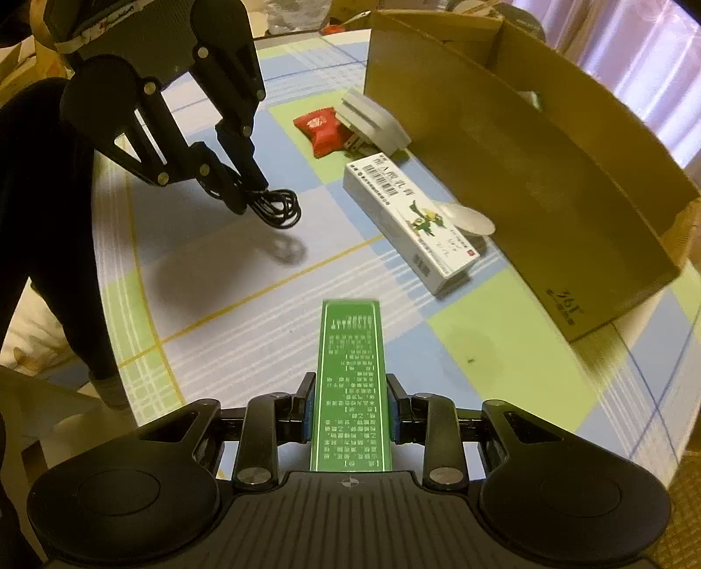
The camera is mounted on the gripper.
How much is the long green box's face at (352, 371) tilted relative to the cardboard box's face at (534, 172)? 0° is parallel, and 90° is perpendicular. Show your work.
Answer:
Normal (right, down, forward): (-0.02, -0.78, -0.63)
Other normal: (-0.85, 0.44, -0.29)
Result: 81 deg
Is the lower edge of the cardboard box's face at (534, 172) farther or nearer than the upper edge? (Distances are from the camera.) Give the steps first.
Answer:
Normal (right, down, forward): (-0.85, 0.44, -0.29)
Result: farther
